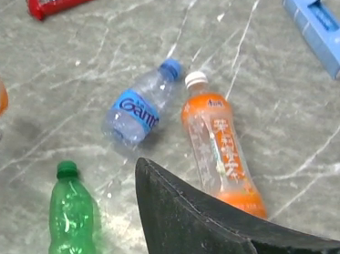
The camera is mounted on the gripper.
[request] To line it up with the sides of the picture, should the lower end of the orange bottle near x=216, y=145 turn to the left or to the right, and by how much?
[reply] turn it left by 19 deg
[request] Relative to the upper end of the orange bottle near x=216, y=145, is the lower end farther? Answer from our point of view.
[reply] nope
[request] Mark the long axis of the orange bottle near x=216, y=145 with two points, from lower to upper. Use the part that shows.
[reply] x=243, y=222 and x=191, y=73
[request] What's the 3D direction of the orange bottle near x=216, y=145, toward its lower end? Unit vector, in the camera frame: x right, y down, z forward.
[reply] [0.22, 0.84, -0.49]
